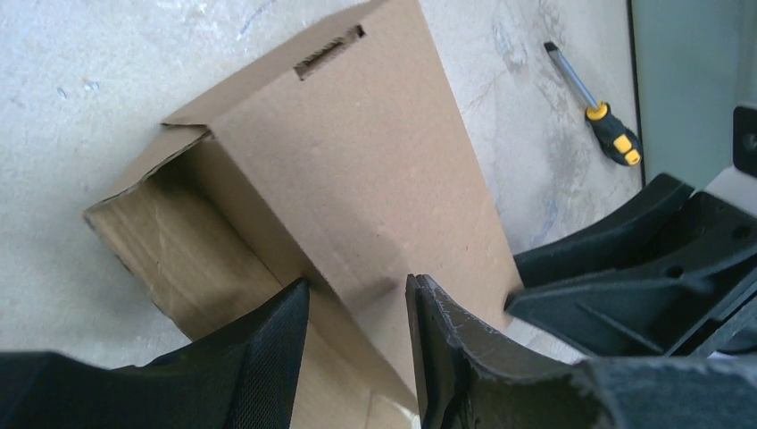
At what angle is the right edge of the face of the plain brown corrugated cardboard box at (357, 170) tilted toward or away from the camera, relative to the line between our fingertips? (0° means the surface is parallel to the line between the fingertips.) away from the camera by 41°
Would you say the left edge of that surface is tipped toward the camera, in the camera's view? yes
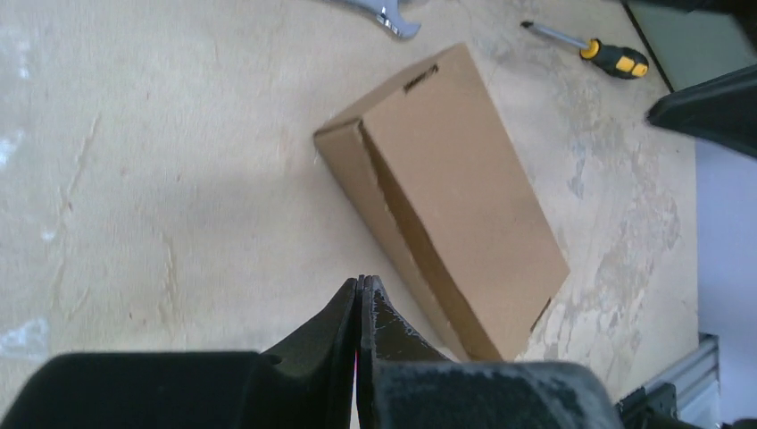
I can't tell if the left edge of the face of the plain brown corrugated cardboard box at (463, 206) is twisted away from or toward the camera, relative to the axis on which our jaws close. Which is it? toward the camera
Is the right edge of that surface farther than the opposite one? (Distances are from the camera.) yes
